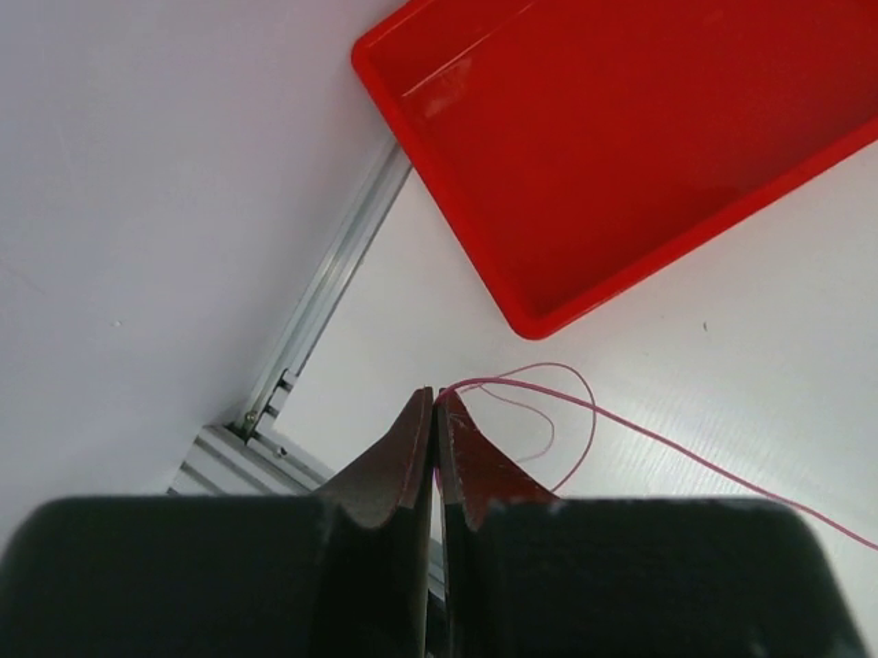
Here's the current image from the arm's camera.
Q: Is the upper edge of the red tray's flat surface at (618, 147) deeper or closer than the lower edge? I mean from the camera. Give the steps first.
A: Normal (right, down, forward): [-0.26, -0.11, -0.96]
Result: Deeper
